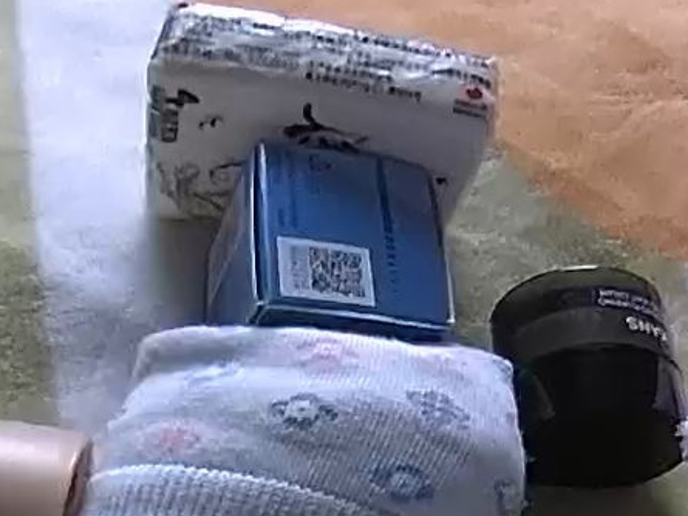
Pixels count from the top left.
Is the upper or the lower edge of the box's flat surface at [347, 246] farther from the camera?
The upper edge
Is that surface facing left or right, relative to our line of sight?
Right
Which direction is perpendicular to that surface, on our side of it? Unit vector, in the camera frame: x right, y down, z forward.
x=0.33, y=-0.57, z=-0.75
